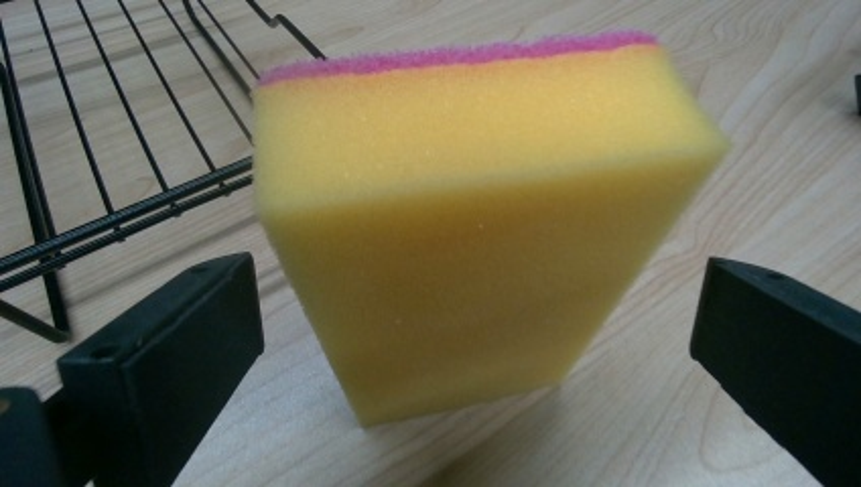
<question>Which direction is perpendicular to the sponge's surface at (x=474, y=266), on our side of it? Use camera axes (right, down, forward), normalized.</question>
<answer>(0.20, 0.80, -0.57)</answer>
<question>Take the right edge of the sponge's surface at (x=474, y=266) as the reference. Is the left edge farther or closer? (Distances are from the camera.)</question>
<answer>Closer.</answer>
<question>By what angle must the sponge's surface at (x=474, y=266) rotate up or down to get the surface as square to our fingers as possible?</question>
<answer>Turn it up by 37 deg.</answer>
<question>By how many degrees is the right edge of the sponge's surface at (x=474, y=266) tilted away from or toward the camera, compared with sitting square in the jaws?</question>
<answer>Away by 11 deg.</answer>
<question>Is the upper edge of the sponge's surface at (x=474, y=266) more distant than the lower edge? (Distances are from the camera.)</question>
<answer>No.</answer>
